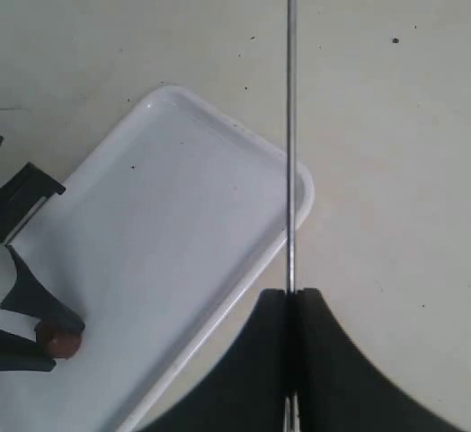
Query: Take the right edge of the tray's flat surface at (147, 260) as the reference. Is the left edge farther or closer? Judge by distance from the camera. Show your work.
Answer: Normal (right, down, forward): x=-0.43, y=-0.39, z=-0.81
Result: Farther.
